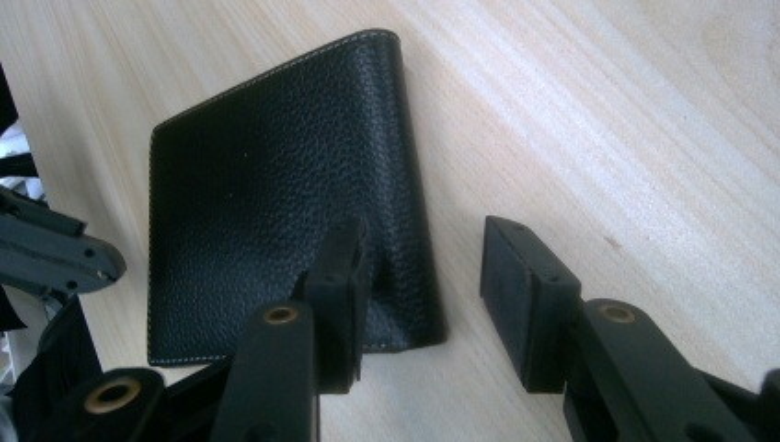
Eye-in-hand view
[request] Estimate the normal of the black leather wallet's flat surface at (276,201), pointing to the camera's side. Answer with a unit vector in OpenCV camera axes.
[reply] (-0.39, -0.08, -0.92)
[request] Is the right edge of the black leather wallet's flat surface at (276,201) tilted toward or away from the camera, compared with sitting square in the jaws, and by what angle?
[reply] 24 degrees toward
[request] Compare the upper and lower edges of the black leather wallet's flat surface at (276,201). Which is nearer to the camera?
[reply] Lower
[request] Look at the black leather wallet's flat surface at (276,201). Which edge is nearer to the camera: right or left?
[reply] Right
